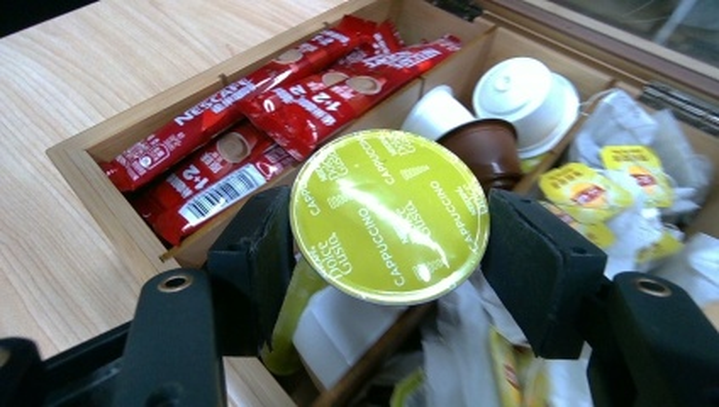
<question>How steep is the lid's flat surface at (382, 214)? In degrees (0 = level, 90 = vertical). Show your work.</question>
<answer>Normal (right, down, forward): [0.06, -0.50, -0.87]
Up: [0.02, -0.55, -0.84]
Result: 4°</answer>
